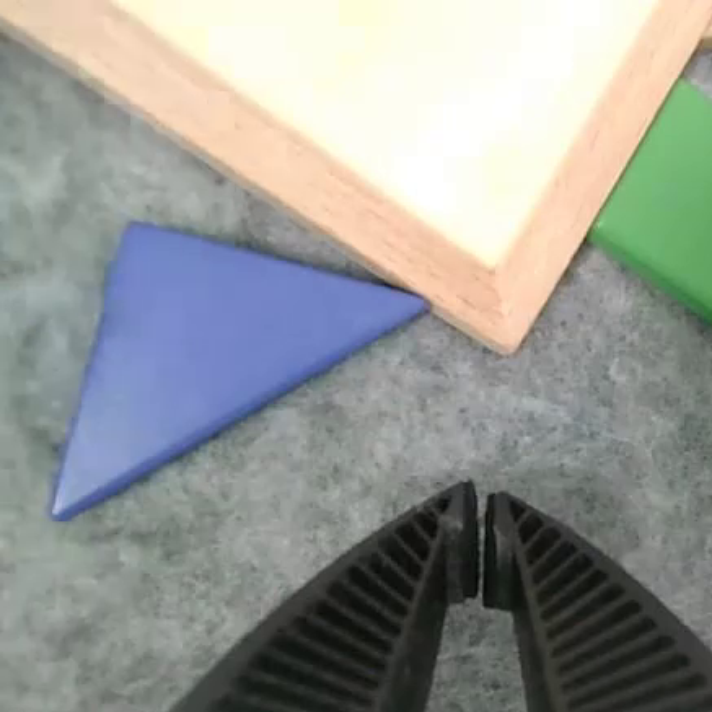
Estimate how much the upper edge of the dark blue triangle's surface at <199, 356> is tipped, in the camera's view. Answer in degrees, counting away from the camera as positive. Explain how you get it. Normal (right, down, forward): [0.04, -0.03, -1.00]
Result: 1
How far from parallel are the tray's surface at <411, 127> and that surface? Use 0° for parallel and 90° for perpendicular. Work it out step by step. Normal (right, down, forward): [0.10, -0.11, -0.99]
Other normal: [0.04, -0.03, -1.00]
Result: 6 degrees
